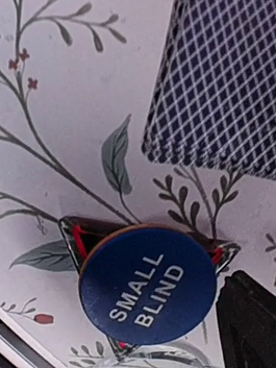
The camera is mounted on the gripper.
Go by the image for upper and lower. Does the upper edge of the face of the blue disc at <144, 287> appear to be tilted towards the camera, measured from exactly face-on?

Yes

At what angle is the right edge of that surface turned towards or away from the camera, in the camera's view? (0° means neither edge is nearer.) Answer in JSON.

{"direction": "away", "degrees": 5}

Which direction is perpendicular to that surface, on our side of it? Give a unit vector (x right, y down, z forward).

[0.07, 0.24, -0.97]

